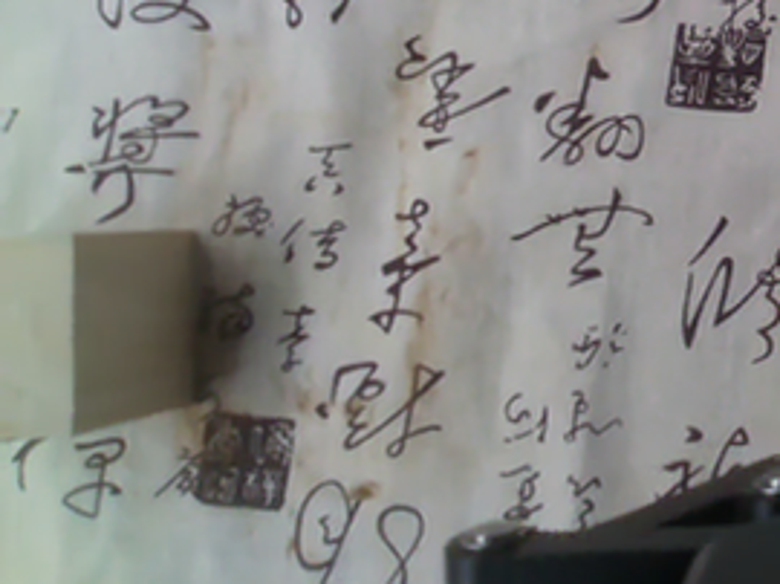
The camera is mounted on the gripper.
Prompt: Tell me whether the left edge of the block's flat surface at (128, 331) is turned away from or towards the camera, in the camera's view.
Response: Towards.

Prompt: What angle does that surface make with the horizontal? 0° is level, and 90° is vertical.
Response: 90 deg.

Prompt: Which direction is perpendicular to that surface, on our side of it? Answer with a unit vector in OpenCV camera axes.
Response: (0.90, -0.03, -0.43)

